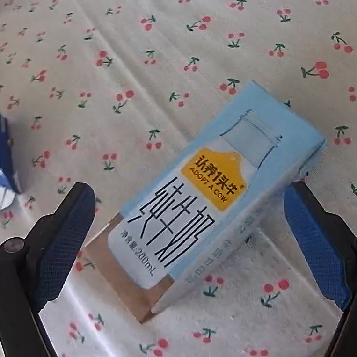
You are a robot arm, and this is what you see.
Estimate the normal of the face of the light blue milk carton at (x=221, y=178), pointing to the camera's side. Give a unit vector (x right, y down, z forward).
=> (-0.27, -0.22, -0.94)
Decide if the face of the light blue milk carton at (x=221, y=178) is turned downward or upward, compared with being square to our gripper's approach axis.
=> Up.
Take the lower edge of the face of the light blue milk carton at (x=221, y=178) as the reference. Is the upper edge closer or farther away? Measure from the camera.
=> Farther away.
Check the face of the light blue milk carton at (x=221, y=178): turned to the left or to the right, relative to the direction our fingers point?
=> Left.
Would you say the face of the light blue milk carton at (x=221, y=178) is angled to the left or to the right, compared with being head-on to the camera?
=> Left.
